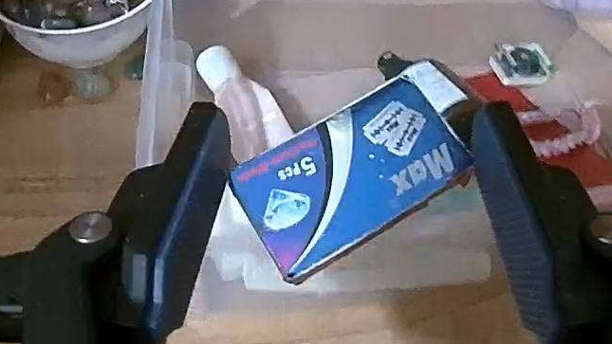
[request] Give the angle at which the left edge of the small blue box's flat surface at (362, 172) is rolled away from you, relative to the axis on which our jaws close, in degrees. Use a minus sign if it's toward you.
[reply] -2
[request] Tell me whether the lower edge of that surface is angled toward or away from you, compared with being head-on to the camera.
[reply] Toward.
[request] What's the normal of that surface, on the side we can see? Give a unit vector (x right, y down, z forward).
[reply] x=-0.03, y=-0.25, z=-0.97
